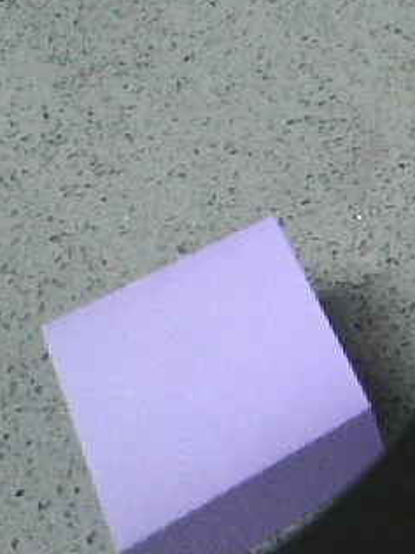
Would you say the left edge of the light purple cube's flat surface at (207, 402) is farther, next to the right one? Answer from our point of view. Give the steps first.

Normal (right, down, forward): (-0.24, -0.39, -0.89)
Result: Yep.

